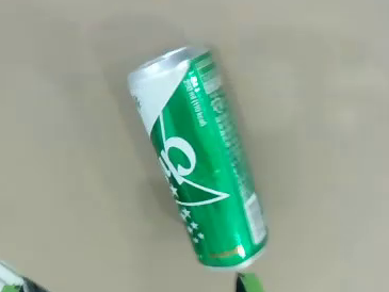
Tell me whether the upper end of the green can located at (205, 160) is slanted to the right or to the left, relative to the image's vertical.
Left
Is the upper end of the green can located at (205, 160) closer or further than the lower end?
Closer
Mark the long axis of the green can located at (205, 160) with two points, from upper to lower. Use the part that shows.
(168, 52) and (238, 269)
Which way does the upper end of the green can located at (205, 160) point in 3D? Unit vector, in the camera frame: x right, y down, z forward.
x=-0.31, y=-0.91, z=-0.27
